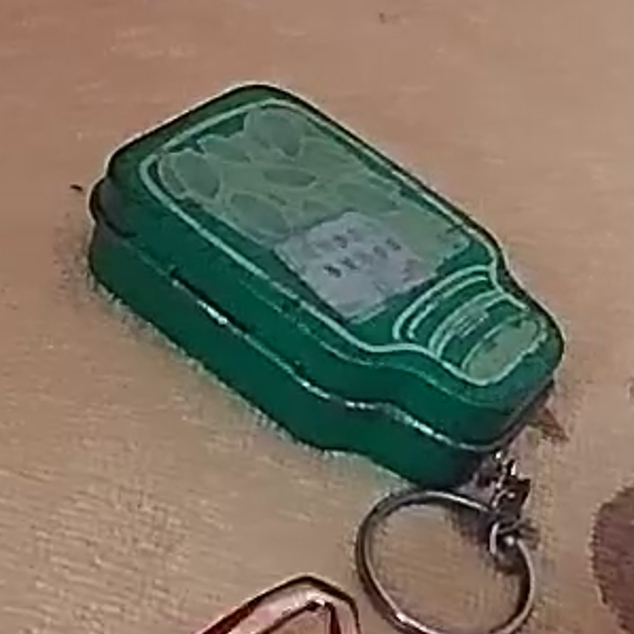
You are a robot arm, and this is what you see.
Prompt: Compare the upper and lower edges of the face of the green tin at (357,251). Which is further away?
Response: the upper edge

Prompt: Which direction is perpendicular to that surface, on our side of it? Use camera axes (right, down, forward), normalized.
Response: (0.31, -0.69, -0.66)

